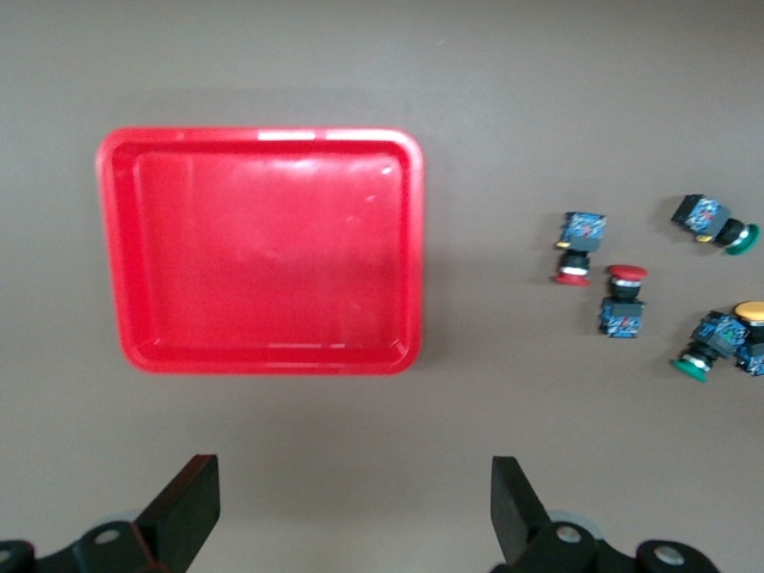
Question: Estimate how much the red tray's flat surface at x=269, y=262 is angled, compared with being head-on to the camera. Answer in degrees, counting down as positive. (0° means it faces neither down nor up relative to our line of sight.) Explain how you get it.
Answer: Normal (right, down, forward): x=-0.01, y=0.21, z=-0.98
Result: 9

